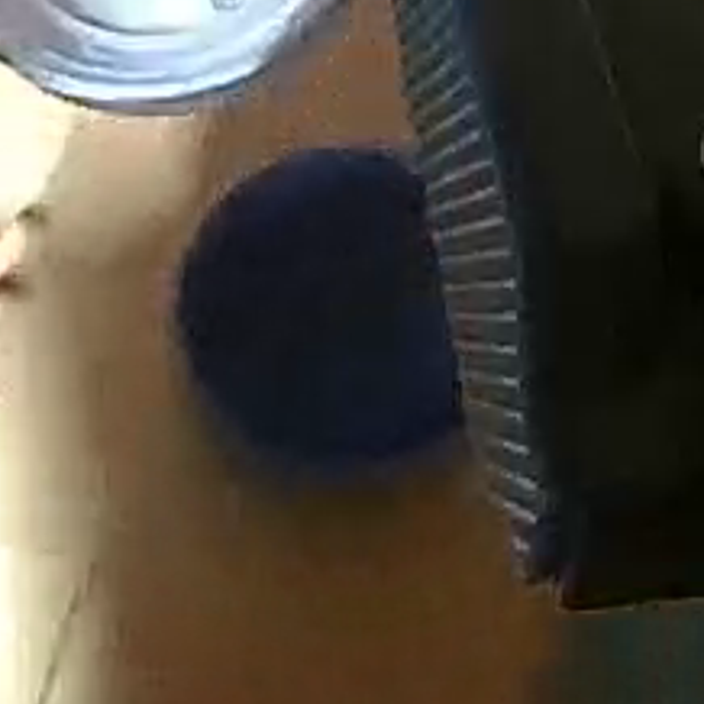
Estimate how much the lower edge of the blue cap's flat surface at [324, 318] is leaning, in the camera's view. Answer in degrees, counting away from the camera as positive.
1
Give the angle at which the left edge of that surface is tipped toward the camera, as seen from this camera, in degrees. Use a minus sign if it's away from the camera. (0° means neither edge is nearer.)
-5
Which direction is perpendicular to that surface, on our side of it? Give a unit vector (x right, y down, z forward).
x=-0.07, y=0.04, z=-1.00
